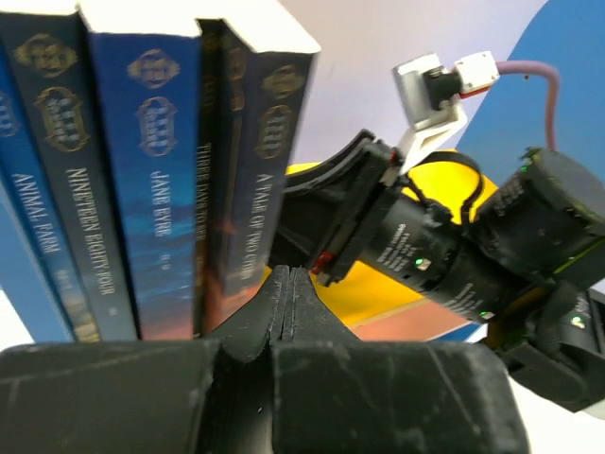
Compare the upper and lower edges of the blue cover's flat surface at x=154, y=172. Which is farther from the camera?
lower

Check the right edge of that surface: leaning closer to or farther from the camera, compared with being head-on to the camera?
farther

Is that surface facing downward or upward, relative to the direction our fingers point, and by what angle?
down by 1 degree

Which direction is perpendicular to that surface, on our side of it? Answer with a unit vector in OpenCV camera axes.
x=0.42, y=0.70, z=-0.57

